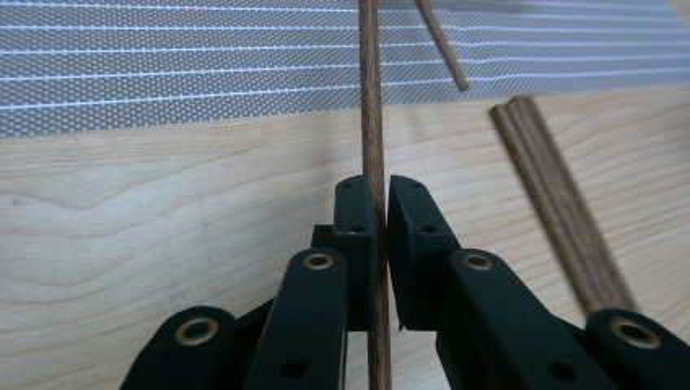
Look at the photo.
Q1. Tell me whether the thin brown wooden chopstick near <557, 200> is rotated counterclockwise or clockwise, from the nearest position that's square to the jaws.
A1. counterclockwise

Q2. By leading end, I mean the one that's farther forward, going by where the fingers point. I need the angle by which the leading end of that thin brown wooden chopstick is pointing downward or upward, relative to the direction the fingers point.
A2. 53° upward

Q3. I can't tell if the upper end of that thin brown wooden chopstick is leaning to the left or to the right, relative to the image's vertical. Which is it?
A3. to the left

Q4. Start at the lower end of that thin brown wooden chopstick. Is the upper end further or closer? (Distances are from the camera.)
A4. further

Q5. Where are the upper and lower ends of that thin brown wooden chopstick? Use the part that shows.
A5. <509, 100> and <612, 314>

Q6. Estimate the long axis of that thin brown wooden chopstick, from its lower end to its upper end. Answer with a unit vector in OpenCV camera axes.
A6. (-0.25, -0.91, 0.32)

